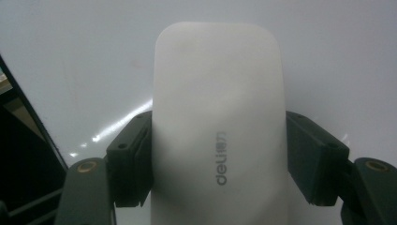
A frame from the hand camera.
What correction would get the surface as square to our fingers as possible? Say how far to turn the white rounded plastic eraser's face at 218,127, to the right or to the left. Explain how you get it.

Normal (right, down, forward): (0.04, -0.18, -0.98)
Fingers: (0.00, -0.30, 0.95)
Result: turn it left by 3 deg

